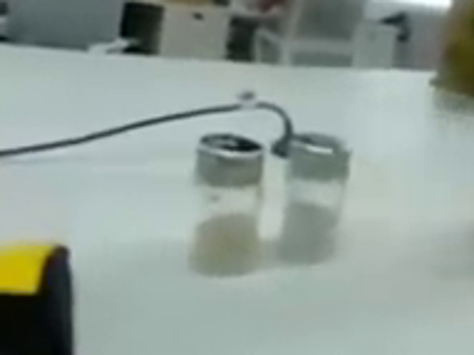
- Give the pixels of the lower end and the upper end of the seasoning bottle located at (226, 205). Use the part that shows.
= (223, 275) and (231, 134)
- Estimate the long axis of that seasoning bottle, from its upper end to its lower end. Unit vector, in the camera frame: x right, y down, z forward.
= x=-0.07, y=0.92, z=0.38
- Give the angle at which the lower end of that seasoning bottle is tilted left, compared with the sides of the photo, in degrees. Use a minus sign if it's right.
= 3
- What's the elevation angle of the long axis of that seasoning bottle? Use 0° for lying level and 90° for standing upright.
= 88 degrees
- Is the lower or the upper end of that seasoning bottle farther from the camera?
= lower
